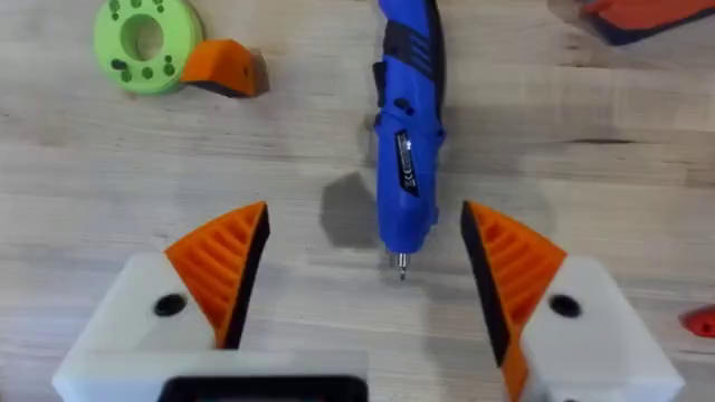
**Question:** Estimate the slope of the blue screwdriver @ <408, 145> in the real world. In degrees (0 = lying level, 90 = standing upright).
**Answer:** 2°

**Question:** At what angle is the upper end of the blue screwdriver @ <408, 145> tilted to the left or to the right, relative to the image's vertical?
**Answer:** Right by 2°

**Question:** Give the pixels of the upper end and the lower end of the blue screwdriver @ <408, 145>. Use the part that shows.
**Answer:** <414, 0> and <403, 279>

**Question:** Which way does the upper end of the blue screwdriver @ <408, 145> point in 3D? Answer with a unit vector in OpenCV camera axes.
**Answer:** [0.03, -1.00, -0.09]

